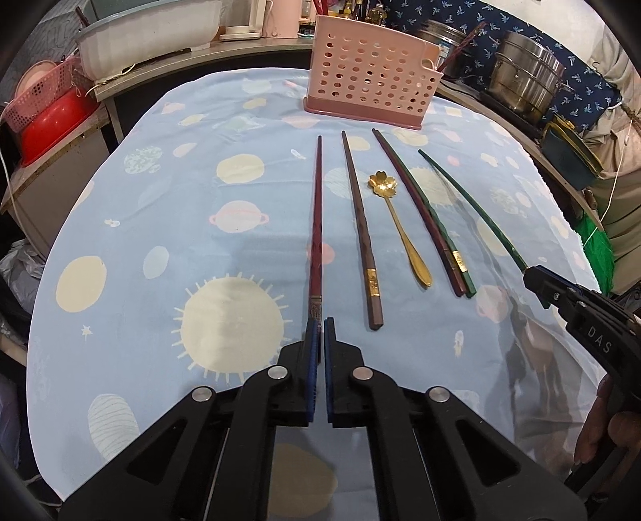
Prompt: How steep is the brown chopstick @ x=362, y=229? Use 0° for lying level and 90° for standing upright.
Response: 1°

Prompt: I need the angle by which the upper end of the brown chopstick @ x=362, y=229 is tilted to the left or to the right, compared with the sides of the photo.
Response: 10° left

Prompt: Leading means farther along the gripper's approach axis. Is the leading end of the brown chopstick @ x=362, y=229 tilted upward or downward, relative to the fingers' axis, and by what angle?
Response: 40° up

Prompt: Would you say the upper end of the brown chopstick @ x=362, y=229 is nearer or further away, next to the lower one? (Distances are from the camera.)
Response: further away

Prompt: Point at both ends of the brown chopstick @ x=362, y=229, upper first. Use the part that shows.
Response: x=343, y=131 and x=377, y=329

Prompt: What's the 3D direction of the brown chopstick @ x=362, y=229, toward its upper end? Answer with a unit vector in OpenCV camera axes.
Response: (-0.02, -0.83, 0.56)

